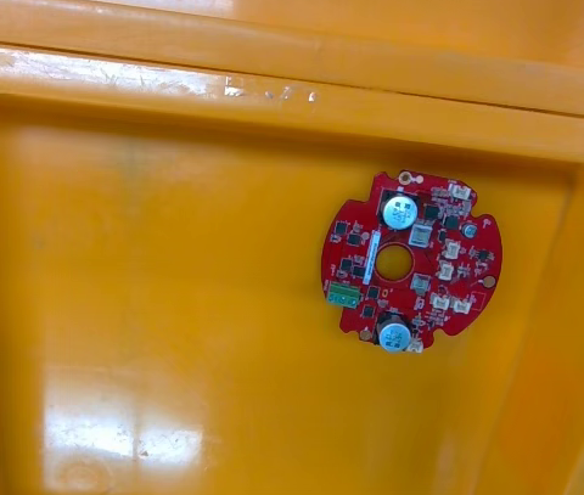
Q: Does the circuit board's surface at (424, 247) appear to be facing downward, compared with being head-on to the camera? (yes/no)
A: Yes.
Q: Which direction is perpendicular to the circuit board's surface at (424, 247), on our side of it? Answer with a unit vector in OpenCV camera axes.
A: (-0.06, 0.20, -0.98)
